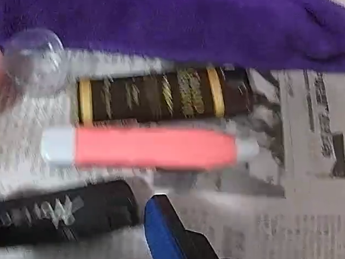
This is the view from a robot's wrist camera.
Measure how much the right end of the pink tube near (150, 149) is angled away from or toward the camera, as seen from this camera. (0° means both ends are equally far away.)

Away by 7°

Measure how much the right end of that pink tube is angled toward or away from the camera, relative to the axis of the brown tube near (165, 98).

Toward by 1°

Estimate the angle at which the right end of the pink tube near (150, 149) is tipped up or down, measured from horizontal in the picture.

0°

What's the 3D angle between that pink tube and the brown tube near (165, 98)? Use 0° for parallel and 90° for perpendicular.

5°

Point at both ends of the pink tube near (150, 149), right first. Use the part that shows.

(259, 148) and (40, 147)

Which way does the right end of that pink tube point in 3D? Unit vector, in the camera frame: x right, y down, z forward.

x=0.99, y=0.01, z=0.17

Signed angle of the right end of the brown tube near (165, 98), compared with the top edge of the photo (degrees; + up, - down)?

5

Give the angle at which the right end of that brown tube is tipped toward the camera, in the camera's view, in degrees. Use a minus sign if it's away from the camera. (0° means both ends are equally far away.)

-11

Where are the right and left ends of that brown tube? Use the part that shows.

(253, 91) and (75, 105)

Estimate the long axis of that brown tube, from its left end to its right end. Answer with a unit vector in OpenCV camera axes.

x=0.98, y=-0.09, z=0.19

